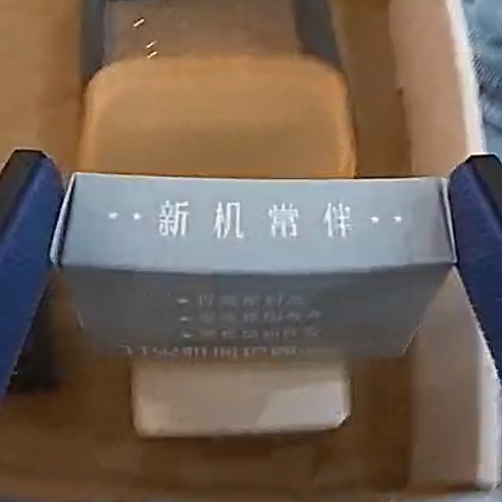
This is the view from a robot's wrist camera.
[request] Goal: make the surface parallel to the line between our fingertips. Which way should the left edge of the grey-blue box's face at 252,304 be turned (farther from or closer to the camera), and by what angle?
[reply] turn it 1 degree farther from the camera
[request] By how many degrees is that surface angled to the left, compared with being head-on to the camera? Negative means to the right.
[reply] -3
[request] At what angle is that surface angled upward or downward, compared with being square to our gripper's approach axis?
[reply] 25 degrees down
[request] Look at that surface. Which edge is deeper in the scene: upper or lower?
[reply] lower
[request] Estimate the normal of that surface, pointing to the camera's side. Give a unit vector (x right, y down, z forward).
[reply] x=0.02, y=0.87, z=-0.49
